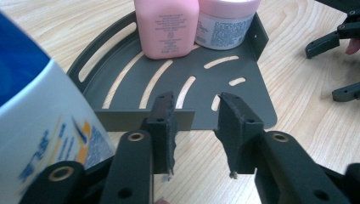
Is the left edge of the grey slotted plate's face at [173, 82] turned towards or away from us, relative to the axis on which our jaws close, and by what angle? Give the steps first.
Normal (right, down, forward): [0.06, -0.55, -0.83]
Line between the fingertips: [1.00, 0.00, 0.00]
Result: towards by 3 degrees
